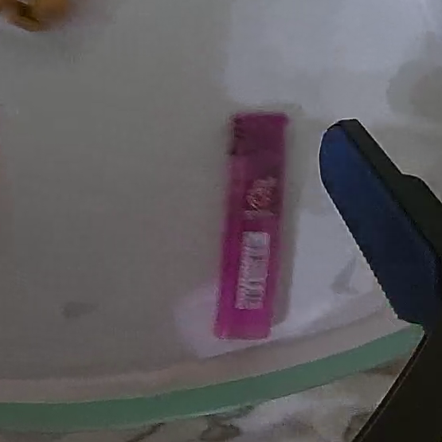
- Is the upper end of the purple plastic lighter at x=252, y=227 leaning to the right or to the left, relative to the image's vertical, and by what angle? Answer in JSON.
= {"direction": "right", "degrees": 4}
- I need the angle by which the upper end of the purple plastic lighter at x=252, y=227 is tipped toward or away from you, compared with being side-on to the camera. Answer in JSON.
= {"direction": "none", "degrees": 0}
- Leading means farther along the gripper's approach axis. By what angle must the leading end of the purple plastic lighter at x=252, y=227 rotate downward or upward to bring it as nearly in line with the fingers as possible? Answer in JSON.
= {"turn": "down", "degrees": 47}
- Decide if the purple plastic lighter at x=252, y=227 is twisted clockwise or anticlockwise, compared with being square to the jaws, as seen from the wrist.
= Clockwise.
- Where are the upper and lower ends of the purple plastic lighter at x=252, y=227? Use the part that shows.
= x=257, y=112 and x=241, y=339
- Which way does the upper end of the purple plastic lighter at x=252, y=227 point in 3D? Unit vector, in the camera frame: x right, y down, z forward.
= x=0.05, y=-1.00, z=0.01
